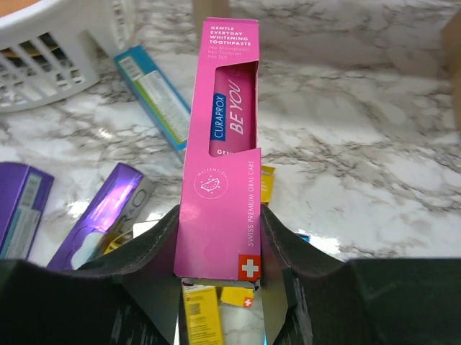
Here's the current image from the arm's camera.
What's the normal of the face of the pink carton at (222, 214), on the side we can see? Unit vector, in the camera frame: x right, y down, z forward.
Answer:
x=-0.01, y=-0.39, z=-0.92
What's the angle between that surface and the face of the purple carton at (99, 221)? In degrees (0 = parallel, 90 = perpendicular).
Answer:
5 deg
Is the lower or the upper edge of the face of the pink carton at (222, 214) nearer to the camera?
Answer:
The lower edge
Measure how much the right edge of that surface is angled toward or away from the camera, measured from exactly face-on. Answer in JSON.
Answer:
{"direction": "toward", "degrees": 2}
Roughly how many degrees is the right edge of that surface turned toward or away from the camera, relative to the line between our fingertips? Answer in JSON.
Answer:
{"direction": "none", "degrees": 0}
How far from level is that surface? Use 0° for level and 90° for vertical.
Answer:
4 deg
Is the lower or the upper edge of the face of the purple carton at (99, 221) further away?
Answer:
The upper edge
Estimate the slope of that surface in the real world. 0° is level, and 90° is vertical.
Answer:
1 deg
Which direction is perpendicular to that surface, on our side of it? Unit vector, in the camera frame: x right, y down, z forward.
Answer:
x=0.00, y=-0.32, z=-0.95
